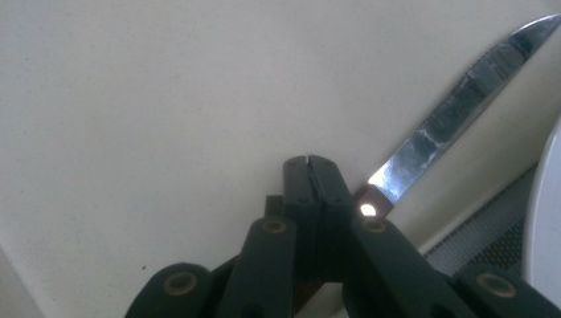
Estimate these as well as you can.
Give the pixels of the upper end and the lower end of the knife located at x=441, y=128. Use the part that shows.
x=550, y=10 and x=363, y=214
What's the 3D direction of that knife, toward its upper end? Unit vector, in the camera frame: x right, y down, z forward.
(0.69, -0.72, 0.06)
